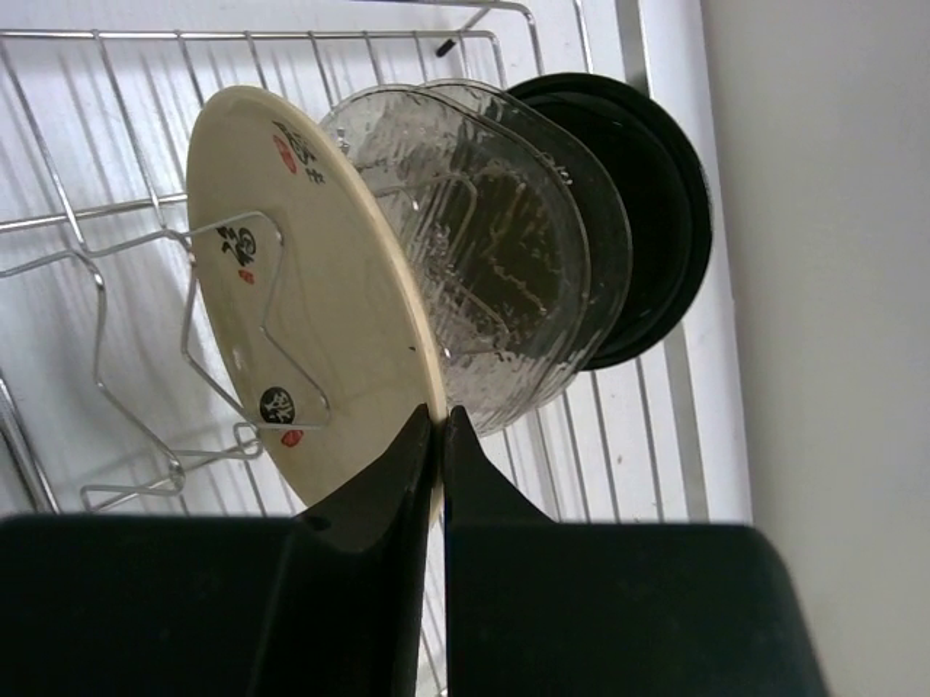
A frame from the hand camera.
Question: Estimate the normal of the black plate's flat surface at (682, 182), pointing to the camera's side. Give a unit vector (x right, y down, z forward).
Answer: [-0.42, 0.27, -0.87]

